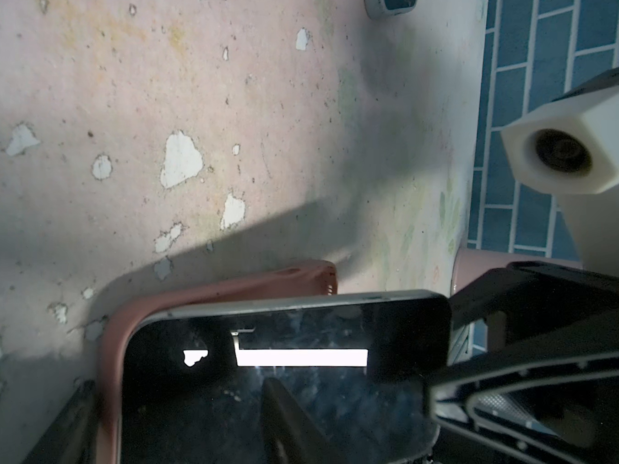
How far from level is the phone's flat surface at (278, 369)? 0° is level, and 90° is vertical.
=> 20 deg
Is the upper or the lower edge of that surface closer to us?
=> Upper
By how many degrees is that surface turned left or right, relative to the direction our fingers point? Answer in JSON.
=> {"direction": "right", "degrees": 20}
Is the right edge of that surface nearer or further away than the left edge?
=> Further away
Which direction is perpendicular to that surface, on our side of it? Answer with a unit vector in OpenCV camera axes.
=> x=0.67, y=0.09, z=-0.73
